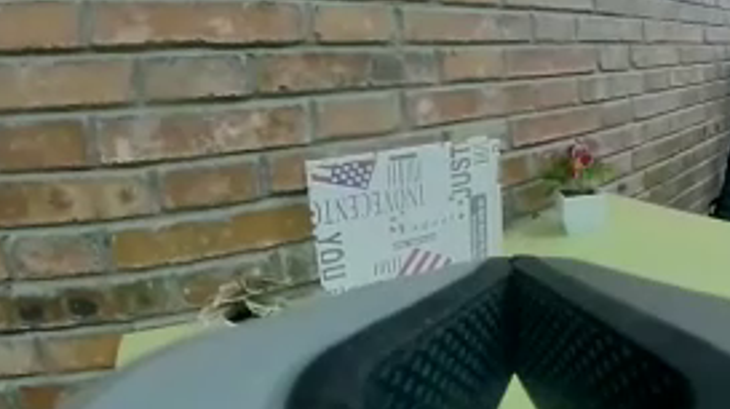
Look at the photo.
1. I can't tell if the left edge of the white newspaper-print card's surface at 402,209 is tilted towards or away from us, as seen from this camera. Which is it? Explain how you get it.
Normal (right, down, forward): [0.27, 0.30, -0.91]
Result: towards us
